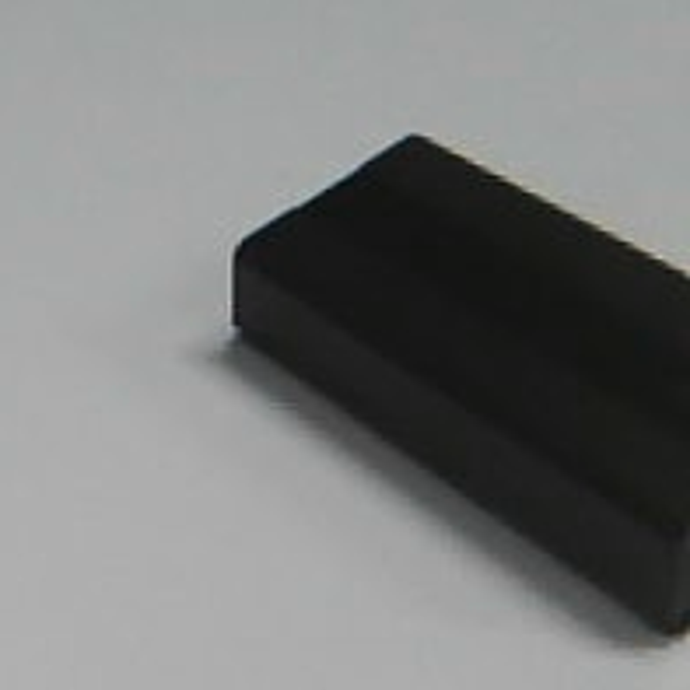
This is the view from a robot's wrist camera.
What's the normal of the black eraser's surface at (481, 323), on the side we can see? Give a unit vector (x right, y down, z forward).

(-0.07, -0.70, -0.71)

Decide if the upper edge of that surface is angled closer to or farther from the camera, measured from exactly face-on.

Farther from the camera

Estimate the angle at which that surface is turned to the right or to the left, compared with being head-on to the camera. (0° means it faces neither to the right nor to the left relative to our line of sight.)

To the left by 2 degrees

